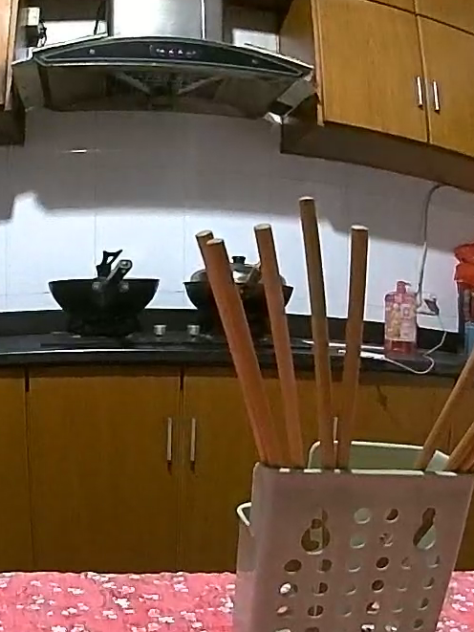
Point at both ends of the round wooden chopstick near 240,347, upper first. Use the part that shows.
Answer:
207,231 and 270,465
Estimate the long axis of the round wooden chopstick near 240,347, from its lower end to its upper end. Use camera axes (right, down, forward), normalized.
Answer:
x=-0.23, y=-0.89, z=-0.40
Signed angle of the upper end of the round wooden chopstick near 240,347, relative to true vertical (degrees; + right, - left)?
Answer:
-17
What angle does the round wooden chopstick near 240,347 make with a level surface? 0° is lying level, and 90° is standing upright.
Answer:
61 degrees.
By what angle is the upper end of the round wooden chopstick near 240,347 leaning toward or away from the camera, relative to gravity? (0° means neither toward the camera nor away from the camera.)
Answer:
Toward the camera by 24 degrees.
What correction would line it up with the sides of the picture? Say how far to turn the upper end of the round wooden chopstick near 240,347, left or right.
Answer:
Turn it right by 15 degrees.
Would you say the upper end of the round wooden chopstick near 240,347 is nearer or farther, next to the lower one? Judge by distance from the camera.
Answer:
Nearer.
